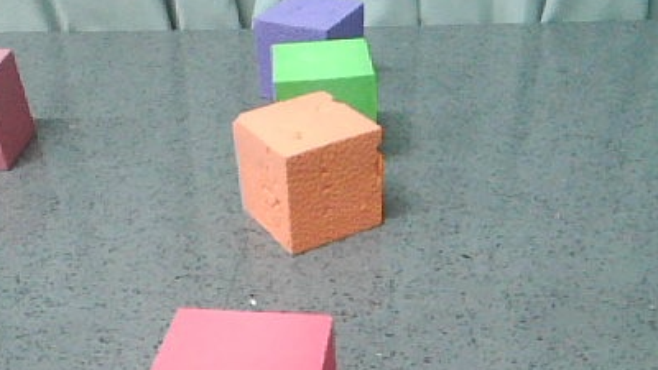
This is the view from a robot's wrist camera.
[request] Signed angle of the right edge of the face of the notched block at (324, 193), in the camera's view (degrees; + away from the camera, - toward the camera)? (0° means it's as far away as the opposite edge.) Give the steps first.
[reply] Normal (right, down, forward): [0.49, 0.42, -0.77]
Result: 32
